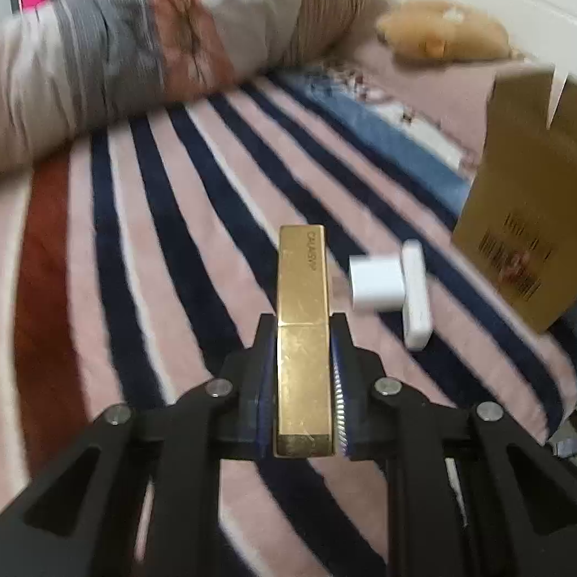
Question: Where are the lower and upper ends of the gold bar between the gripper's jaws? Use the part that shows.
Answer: x=304, y=457 and x=301, y=225

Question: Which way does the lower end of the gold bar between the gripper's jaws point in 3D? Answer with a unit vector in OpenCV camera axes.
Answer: x=-0.01, y=0.85, z=-0.53

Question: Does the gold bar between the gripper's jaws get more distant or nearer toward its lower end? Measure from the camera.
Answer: nearer

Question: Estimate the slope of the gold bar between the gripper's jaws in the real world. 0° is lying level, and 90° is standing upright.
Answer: 3 degrees

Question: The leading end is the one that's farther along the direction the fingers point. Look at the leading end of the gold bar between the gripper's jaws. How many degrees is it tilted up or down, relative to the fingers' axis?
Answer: up by 34 degrees

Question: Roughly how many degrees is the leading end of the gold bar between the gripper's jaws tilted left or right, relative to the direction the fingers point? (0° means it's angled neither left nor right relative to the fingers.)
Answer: 0 degrees

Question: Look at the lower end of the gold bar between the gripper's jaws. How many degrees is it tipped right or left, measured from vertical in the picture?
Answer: right by 1 degree

